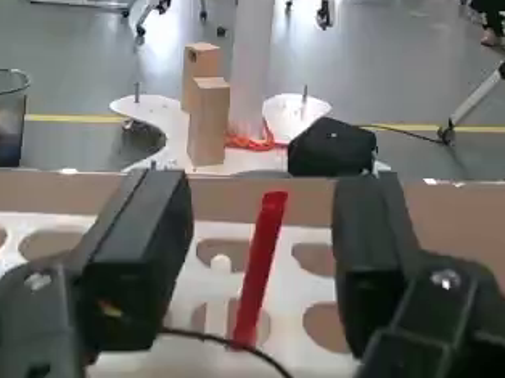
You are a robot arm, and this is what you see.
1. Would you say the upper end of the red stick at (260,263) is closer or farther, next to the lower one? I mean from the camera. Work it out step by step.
Ends: upper (277,190); lower (241,343)
Axis, lower to upper (right, down, forward): (0.17, -0.77, -0.61)
Result: Closer.
